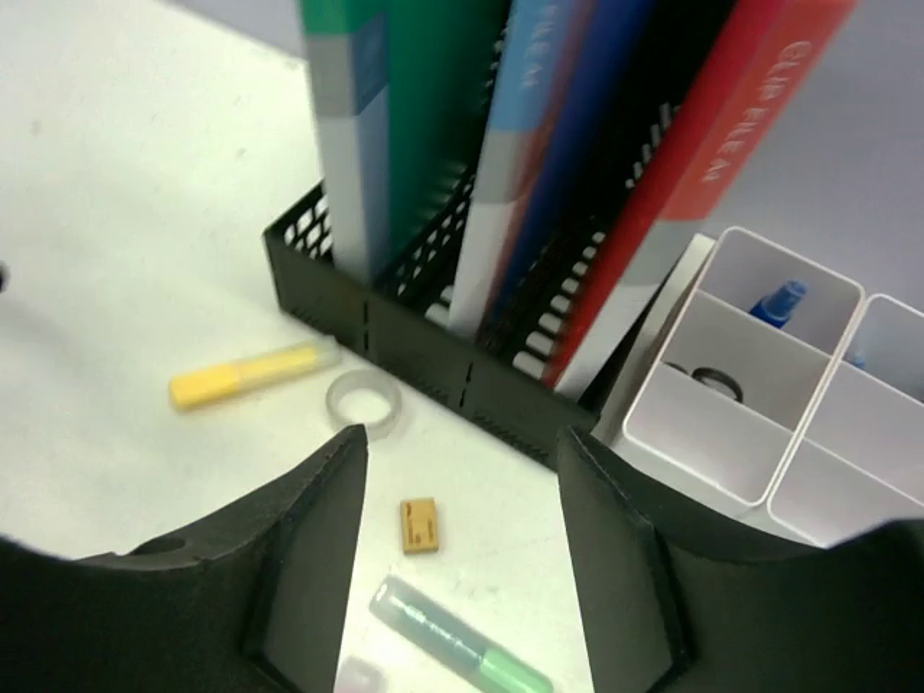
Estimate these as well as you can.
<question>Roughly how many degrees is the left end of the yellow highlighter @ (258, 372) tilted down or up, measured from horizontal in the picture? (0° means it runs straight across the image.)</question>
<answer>down by 16°</answer>
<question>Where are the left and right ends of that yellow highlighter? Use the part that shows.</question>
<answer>(169, 397) and (339, 349)</answer>
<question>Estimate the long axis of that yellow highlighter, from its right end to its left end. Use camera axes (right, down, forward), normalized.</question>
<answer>(-0.87, 0.27, -0.41)</answer>
